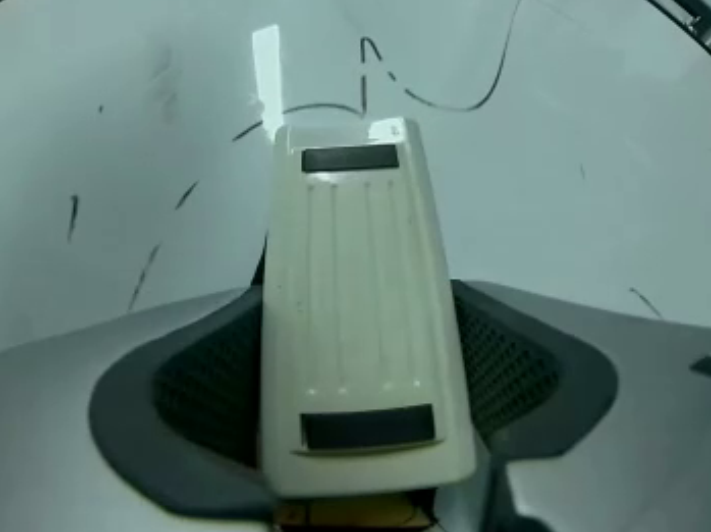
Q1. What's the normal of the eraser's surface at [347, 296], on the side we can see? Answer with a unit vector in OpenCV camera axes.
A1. (0.04, -0.20, -0.98)

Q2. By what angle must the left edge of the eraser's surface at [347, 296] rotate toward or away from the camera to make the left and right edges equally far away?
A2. turn it away from the camera by 1 deg

